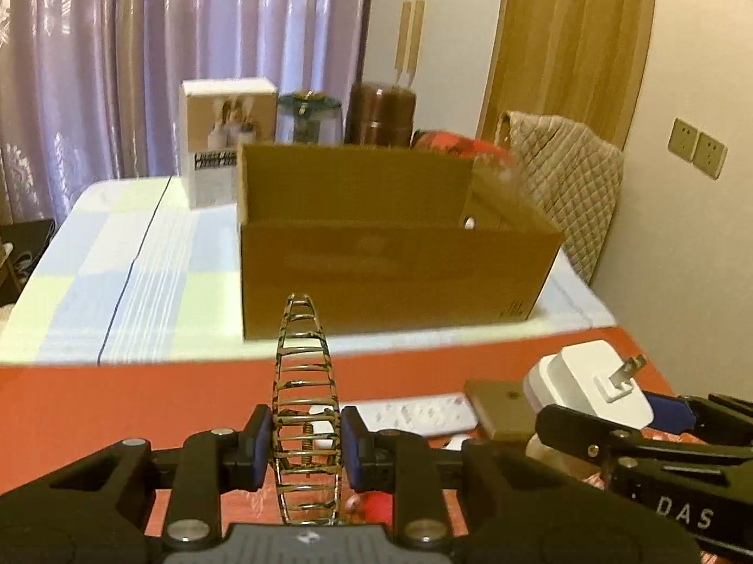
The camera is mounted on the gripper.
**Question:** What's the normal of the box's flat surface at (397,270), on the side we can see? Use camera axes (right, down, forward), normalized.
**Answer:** (0.29, 0.61, -0.74)

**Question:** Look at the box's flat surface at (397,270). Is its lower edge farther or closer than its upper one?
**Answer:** Farther

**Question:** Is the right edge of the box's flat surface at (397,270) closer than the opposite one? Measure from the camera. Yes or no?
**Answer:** No

